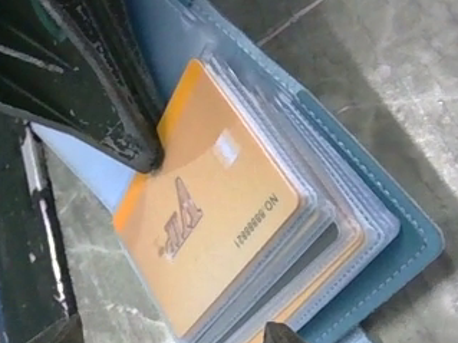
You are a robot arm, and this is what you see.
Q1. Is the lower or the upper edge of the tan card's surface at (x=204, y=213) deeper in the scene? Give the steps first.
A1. Normal (right, down, forward): [-0.70, 0.12, -0.70]
Result: the lower edge

